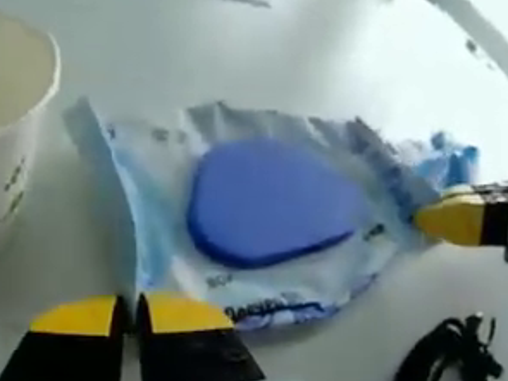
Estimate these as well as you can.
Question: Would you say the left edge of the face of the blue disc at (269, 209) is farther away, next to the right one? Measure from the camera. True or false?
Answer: false

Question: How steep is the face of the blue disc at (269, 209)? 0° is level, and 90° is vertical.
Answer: 3 deg

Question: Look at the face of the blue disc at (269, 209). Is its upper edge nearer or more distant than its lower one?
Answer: more distant

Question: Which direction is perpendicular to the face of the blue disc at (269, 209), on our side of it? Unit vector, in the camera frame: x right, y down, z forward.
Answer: (0.47, -0.52, -0.71)

